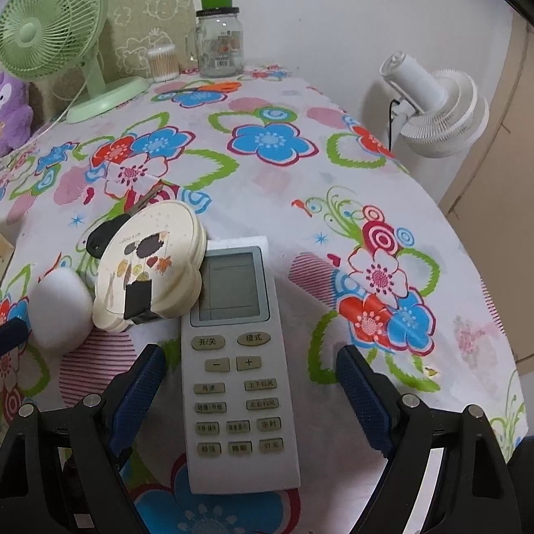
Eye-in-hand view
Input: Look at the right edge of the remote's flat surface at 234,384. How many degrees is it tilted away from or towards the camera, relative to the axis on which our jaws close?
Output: 2° towards
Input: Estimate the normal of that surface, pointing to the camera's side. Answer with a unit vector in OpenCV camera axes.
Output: [0.03, -0.53, -0.84]
